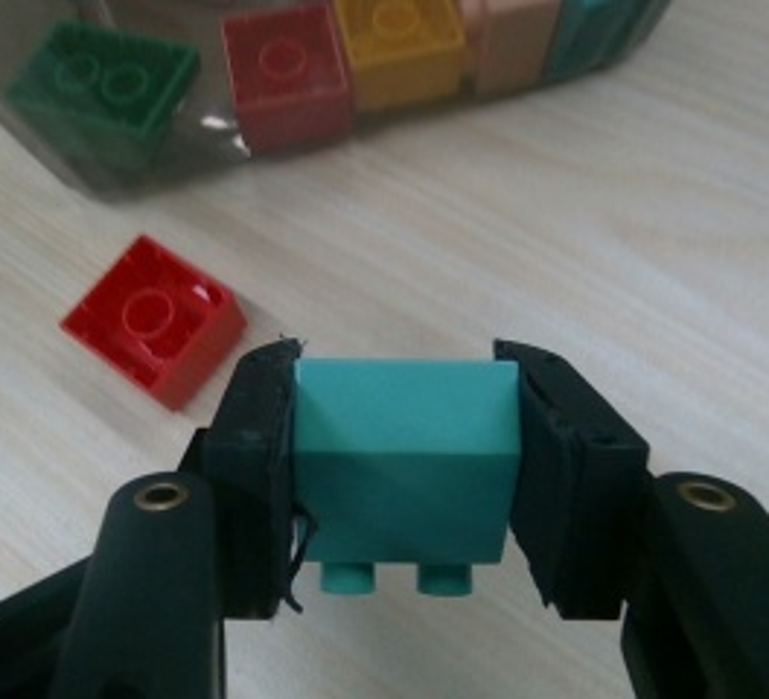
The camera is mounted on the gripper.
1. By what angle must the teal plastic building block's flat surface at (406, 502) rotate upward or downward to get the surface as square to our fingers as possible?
turn it up by 7 degrees
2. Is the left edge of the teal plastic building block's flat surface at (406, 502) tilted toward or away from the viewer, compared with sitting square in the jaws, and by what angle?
away by 2 degrees
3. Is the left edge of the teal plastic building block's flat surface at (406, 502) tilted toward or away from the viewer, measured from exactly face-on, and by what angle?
toward by 4 degrees
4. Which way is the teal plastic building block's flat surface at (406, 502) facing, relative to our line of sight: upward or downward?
down
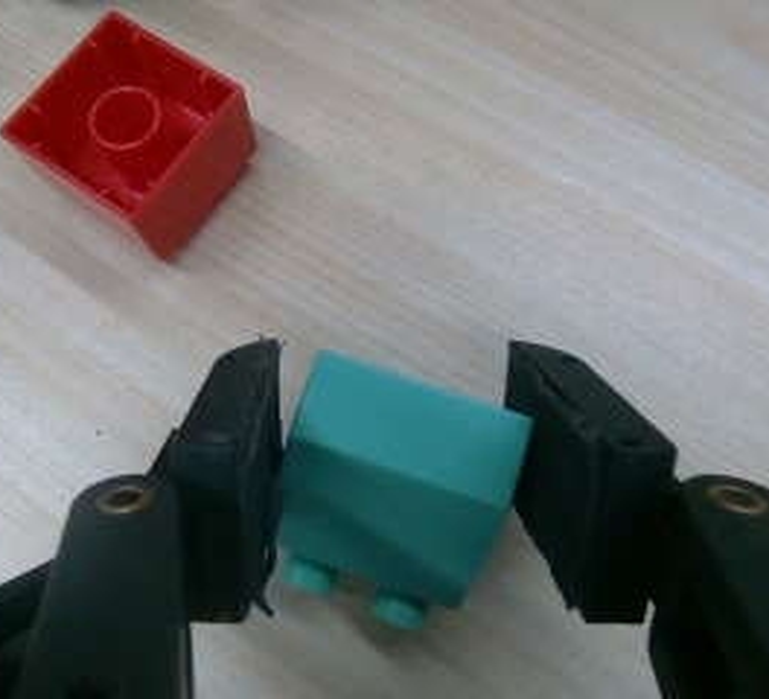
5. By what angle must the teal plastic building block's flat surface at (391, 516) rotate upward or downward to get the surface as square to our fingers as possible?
0 degrees
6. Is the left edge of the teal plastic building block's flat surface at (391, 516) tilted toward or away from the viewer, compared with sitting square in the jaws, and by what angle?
away by 10 degrees
